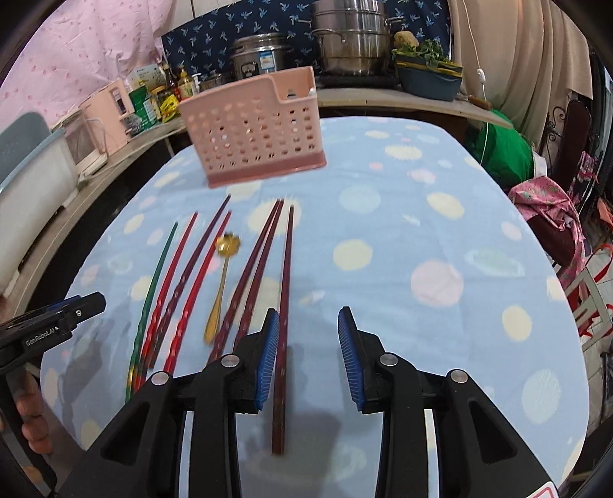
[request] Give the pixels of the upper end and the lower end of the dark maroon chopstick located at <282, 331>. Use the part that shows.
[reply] <292, 206> and <277, 454>
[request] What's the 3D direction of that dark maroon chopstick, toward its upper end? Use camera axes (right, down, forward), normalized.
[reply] [0.01, -0.73, 0.68]
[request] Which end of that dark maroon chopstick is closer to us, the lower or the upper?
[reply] the lower end
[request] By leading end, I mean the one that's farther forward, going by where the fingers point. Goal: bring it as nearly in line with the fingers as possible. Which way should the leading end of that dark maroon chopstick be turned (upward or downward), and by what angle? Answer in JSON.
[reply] {"turn": "down", "degrees": 34}
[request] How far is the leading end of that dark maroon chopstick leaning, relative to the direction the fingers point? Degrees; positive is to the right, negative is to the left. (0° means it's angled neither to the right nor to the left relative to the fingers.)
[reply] 0
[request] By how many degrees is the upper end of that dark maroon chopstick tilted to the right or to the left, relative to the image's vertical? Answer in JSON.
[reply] {"direction": "right", "degrees": 3}
